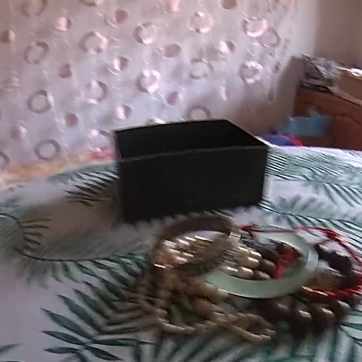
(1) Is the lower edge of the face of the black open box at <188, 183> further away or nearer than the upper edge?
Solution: Further away
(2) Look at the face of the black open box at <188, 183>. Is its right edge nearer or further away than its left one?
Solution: Further away
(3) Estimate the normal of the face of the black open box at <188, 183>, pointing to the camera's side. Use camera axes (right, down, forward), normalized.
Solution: [0.20, 0.36, -0.91]
